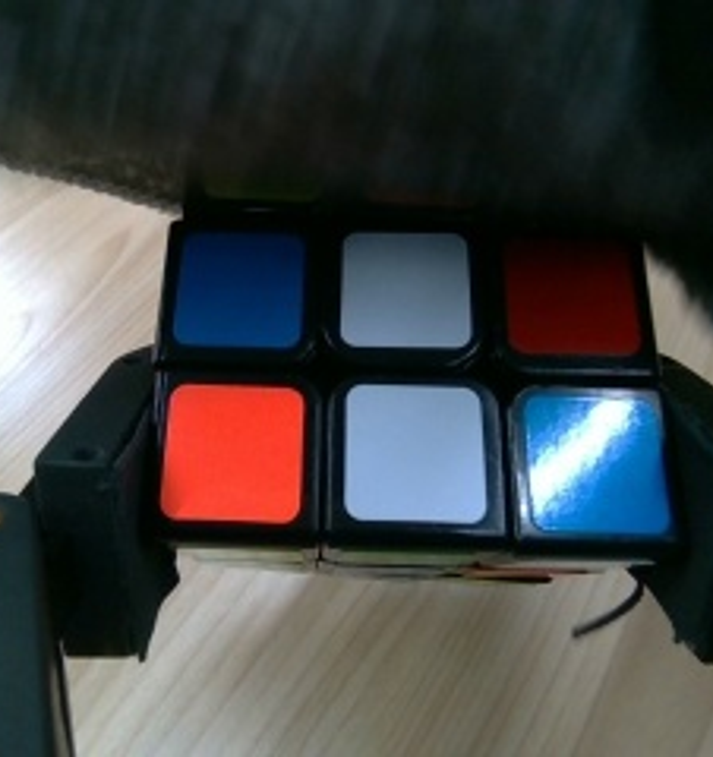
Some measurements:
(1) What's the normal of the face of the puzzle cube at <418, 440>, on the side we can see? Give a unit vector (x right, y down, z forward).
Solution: x=0.03, y=-0.28, z=-0.96
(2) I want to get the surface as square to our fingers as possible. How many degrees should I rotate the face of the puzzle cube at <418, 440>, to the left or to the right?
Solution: turn it right by 2°
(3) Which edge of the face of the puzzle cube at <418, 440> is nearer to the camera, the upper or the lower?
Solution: lower
